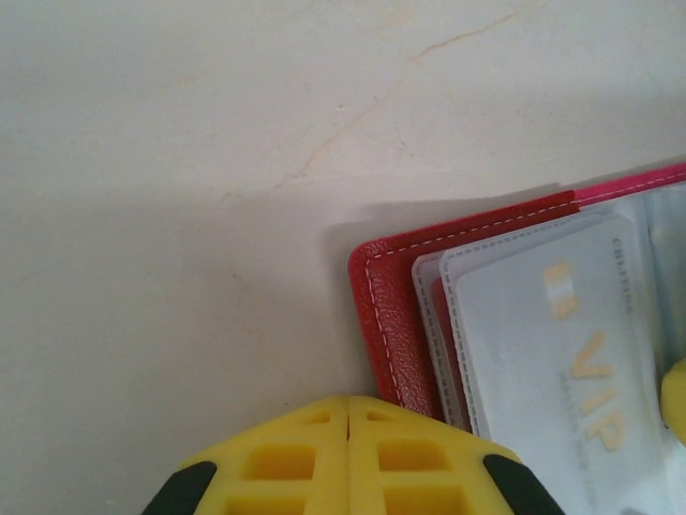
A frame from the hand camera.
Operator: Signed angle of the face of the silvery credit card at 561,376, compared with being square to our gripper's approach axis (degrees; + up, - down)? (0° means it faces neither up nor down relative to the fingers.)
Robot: 25
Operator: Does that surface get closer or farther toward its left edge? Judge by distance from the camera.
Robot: Closer.
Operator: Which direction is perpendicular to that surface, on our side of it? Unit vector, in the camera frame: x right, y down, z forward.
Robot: x=0.30, y=0.01, z=-0.95
